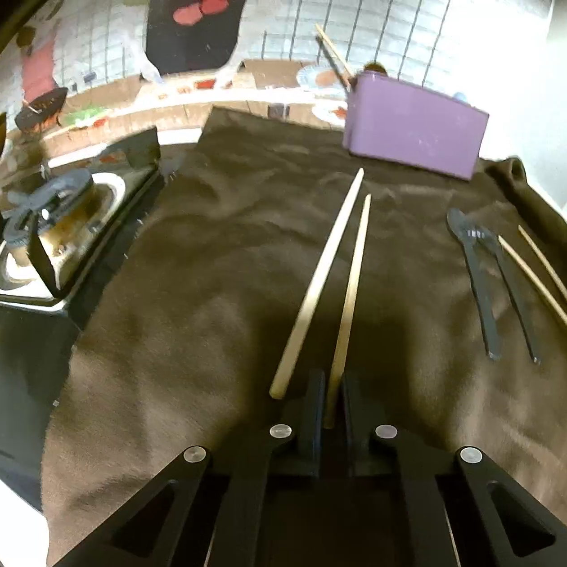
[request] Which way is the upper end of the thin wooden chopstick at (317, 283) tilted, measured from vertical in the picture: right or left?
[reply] Right.
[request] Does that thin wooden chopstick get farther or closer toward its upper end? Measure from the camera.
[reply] Farther.
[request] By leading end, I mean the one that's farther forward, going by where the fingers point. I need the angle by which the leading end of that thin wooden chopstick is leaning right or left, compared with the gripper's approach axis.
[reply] Right by 17 degrees.
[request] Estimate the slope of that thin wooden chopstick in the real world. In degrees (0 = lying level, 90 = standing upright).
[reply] 1 degree.
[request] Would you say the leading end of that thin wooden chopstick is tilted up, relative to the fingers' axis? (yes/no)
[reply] Yes.
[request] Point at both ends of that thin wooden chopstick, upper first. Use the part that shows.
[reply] (362, 168) and (274, 398)
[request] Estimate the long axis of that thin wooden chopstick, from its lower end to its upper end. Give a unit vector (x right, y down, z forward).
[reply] [0.35, -0.71, 0.61]
